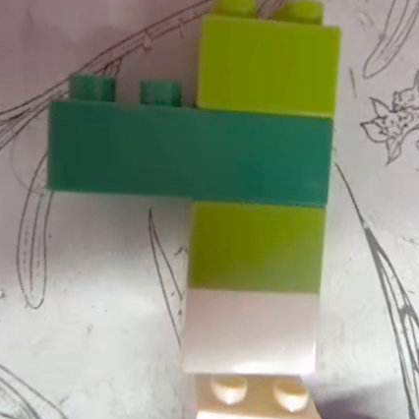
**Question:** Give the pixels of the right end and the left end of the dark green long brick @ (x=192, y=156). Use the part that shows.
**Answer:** (x=330, y=171) and (x=47, y=140)

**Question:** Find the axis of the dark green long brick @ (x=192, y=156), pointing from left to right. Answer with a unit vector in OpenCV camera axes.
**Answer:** x=0.99, y=0.09, z=0.09

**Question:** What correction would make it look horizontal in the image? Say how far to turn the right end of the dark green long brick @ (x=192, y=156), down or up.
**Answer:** Turn it 6° up

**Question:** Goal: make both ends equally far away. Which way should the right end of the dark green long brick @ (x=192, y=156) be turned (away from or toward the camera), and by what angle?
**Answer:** Turn it 3° toward the camera

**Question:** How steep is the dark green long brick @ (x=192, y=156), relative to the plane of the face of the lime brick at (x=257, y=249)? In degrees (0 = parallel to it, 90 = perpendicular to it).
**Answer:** 2°

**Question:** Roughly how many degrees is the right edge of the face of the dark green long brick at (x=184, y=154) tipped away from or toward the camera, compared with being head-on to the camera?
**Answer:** 2° away from the camera

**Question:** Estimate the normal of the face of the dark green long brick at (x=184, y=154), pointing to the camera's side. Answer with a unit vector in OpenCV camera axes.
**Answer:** x=0.07, y=0.17, z=-0.98

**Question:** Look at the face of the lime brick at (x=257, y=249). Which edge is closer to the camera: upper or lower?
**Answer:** The upper edge

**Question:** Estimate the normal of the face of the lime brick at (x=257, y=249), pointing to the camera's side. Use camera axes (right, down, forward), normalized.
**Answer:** x=0.04, y=0.15, z=-0.99

